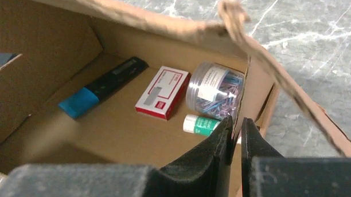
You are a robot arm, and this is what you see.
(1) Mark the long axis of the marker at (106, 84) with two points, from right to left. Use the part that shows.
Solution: (143, 59) and (65, 112)
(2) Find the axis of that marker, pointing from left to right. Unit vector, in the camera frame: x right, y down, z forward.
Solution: x=0.68, y=-0.62, z=0.40
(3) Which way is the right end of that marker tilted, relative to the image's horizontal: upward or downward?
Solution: upward
